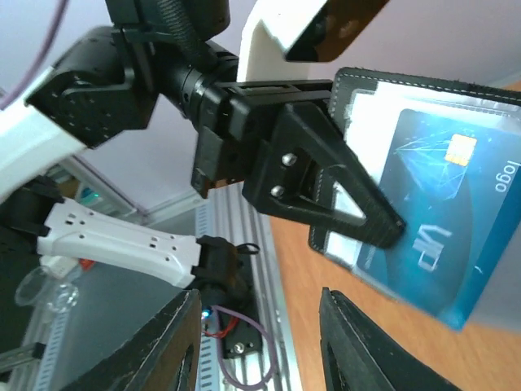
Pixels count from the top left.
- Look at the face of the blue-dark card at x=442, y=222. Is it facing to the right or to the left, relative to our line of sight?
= to the left
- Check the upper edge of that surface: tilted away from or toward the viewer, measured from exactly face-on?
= toward the viewer
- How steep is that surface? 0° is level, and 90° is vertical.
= 50°
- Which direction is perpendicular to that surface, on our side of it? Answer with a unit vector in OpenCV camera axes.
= (-0.75, 0.17, -0.64)
